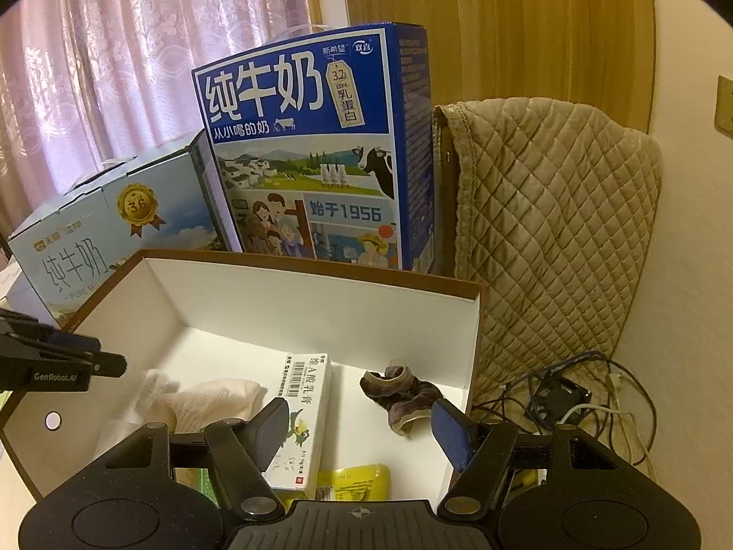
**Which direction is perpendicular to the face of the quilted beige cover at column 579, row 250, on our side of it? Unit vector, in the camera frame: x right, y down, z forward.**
[0.14, 0.47, -0.87]

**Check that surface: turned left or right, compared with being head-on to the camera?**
Right.

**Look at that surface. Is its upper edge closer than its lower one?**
Yep.

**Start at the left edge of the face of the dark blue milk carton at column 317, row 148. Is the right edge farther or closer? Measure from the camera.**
Closer.

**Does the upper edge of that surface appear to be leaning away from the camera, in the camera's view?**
Nope.

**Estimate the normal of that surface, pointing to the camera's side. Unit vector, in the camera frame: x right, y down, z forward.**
[-0.41, 0.57, -0.71]

